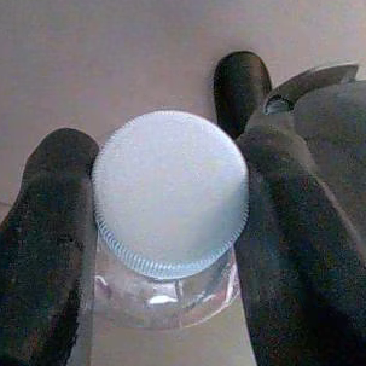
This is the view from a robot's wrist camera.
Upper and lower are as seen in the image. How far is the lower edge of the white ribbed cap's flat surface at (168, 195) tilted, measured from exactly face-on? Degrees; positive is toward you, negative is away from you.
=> 4
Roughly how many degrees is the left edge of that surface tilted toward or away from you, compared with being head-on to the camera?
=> Toward by 5 deg
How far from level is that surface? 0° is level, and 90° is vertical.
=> 19 deg
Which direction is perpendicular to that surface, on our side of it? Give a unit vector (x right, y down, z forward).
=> [0.11, -0.10, -0.99]
